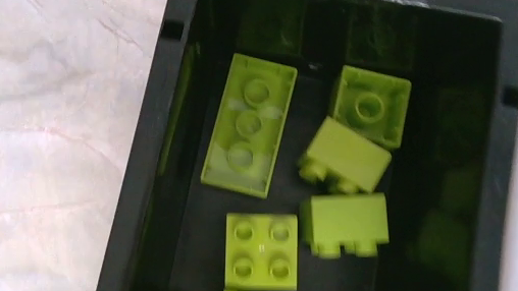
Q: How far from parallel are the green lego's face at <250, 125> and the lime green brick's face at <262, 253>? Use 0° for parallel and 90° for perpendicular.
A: 7 degrees
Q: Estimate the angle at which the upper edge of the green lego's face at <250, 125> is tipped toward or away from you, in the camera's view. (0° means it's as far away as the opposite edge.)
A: 9 degrees away
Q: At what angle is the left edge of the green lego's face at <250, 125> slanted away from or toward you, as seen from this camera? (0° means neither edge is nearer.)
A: 4 degrees toward
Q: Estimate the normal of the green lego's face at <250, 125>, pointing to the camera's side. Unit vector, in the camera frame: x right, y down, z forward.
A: (0.09, -0.12, -0.99)
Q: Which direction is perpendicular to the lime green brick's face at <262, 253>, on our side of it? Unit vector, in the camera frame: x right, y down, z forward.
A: (0.07, -0.23, -0.97)
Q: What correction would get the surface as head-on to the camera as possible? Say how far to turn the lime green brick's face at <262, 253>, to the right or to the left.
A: Turn it 4 degrees left
